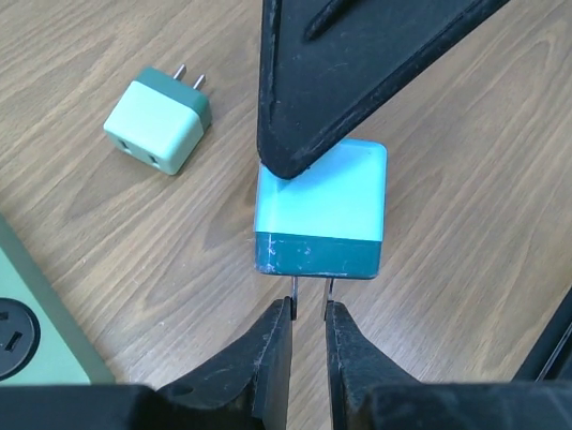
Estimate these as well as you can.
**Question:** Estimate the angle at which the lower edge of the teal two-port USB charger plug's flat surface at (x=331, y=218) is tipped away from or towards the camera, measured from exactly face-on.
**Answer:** Towards by 5°

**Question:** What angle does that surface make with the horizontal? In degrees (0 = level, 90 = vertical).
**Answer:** 16°

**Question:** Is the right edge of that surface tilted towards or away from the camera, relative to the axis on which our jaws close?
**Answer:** Away

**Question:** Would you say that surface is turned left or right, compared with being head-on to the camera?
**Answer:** Right

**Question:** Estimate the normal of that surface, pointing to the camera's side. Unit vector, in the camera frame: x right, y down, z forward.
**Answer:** x=0.18, y=-0.09, z=-0.98

